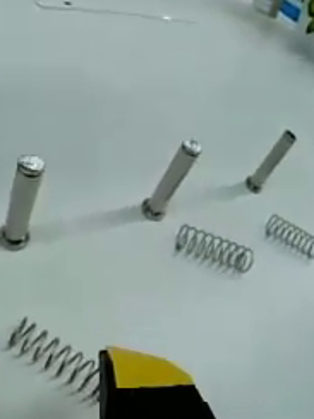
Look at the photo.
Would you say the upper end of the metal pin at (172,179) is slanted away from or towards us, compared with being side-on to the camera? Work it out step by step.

Ends: upper (194,140); lower (148,218)
Axis, lower to upper (right, down, forward): [0.39, -0.61, -0.69]
Result: towards us

